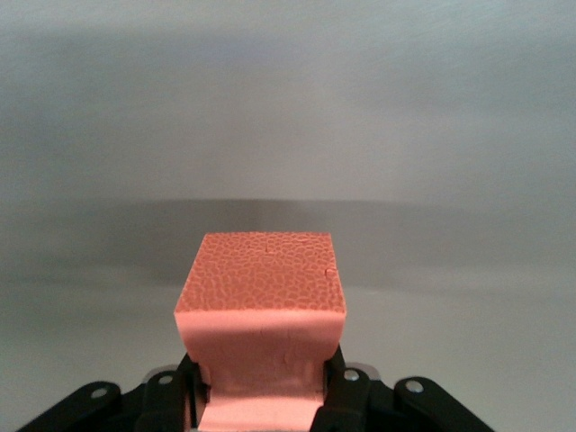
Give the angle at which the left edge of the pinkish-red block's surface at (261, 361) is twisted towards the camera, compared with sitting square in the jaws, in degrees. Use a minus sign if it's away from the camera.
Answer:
0
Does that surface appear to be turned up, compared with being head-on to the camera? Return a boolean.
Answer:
false
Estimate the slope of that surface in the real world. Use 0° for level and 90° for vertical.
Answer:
4°
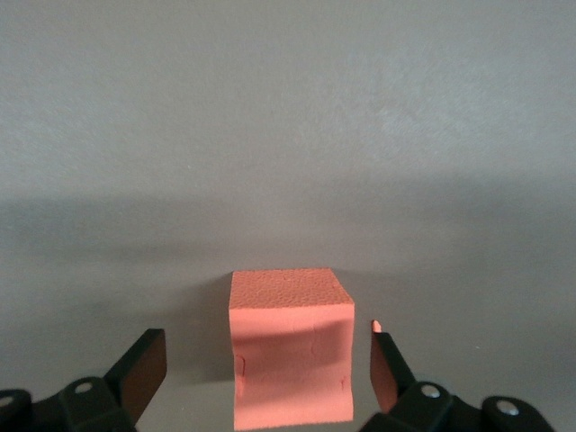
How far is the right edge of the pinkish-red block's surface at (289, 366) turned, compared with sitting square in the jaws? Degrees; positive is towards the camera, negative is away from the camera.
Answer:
-8
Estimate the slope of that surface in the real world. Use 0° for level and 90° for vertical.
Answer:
1°
